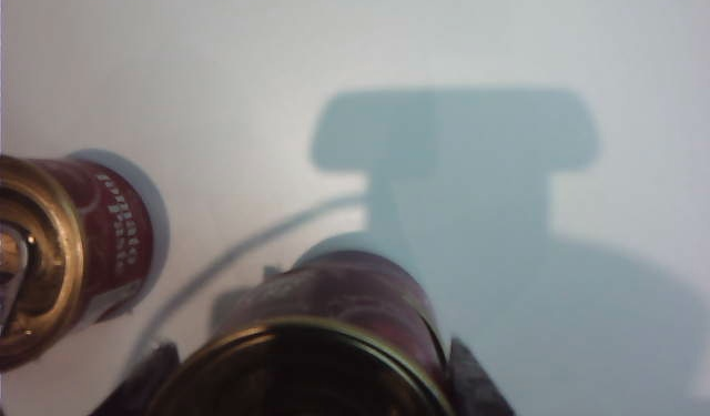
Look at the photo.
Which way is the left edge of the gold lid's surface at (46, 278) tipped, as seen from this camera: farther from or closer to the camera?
Farther.
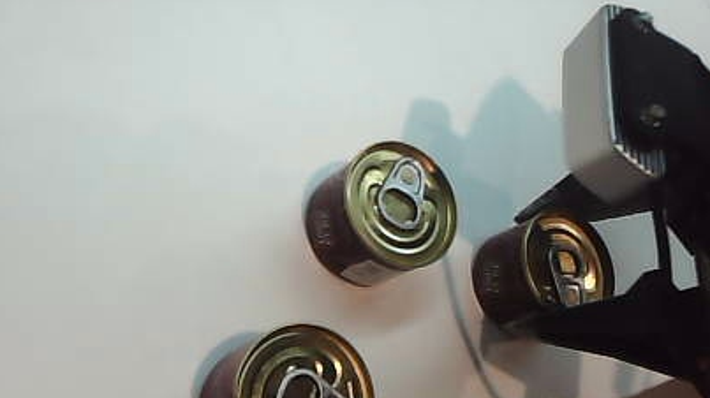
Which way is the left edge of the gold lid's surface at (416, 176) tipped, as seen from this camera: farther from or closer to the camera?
Closer.
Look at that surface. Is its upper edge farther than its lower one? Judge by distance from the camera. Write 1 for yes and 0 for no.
1
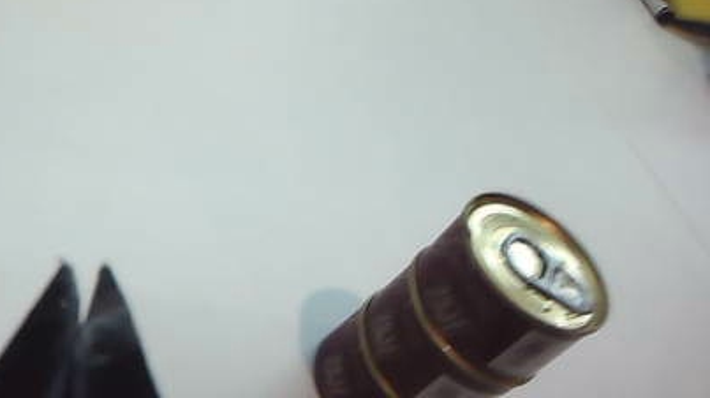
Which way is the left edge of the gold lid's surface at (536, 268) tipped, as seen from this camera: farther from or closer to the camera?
Closer.
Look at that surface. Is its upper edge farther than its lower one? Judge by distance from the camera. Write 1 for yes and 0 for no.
1
